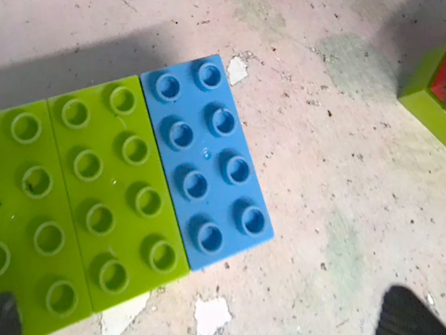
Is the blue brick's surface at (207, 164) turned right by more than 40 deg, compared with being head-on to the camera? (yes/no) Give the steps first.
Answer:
Normal (right, down, forward): [0.32, -0.08, -0.94]
Result: no
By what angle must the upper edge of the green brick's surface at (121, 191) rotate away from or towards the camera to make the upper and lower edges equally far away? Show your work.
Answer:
Normal (right, down, forward): [0.31, -0.08, -0.95]
Result: turn it 2 deg towards the camera
